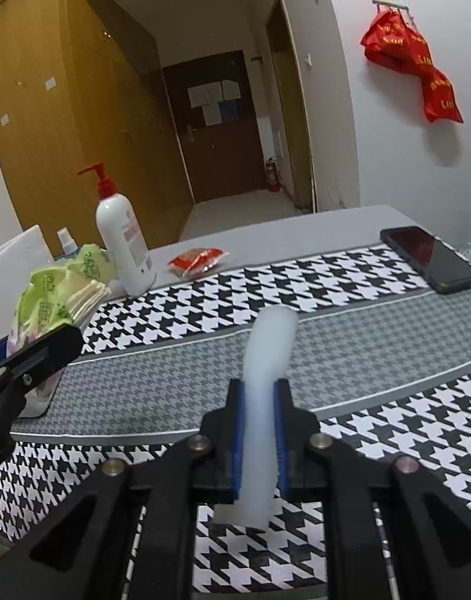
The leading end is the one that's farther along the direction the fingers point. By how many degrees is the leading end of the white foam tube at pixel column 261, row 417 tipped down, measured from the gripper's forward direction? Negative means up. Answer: -39
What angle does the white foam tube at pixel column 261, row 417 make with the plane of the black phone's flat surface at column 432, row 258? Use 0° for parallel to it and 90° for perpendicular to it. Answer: 14°
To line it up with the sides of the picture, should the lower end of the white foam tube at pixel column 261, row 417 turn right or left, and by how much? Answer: turn it right by 5°
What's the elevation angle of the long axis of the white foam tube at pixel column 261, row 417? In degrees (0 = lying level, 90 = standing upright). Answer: 15°
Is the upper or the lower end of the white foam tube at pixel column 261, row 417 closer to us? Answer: lower
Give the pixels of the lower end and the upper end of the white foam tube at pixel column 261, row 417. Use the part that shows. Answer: column 251, row 528 and column 270, row 305
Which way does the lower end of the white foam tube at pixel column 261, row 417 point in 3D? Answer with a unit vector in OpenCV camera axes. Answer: (-0.13, 0.78, -0.62)
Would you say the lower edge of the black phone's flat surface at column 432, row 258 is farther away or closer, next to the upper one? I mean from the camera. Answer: closer
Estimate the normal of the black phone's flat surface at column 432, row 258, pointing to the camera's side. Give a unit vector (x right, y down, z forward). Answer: (-0.23, -0.79, -0.56)
